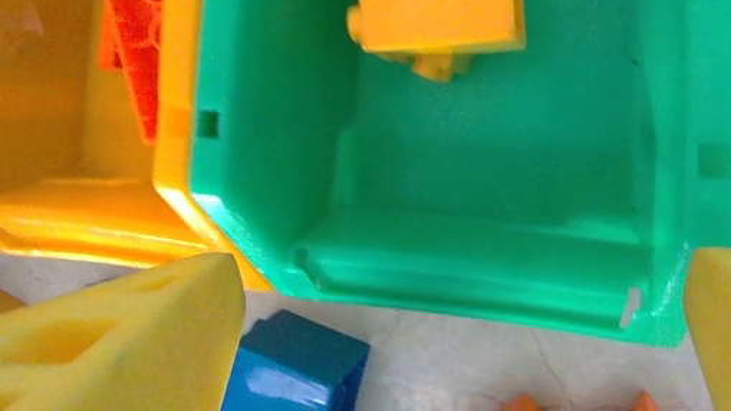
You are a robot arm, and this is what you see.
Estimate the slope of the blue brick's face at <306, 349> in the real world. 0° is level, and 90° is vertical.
89 deg

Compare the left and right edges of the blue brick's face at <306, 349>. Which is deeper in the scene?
The right edge

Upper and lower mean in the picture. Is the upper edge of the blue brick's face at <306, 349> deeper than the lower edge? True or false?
True

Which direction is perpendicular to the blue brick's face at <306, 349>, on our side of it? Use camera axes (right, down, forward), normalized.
[0.24, -0.93, -0.30]

